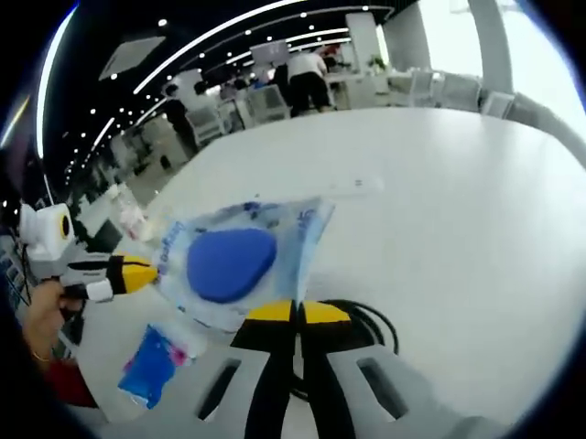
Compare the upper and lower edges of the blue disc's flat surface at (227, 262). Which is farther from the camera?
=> Upper
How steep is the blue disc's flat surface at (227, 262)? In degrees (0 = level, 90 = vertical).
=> 11 deg
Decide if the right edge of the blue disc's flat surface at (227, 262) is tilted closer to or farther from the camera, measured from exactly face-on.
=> Closer
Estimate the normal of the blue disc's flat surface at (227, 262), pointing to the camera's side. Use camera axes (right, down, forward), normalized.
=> [-0.39, -0.58, -0.72]
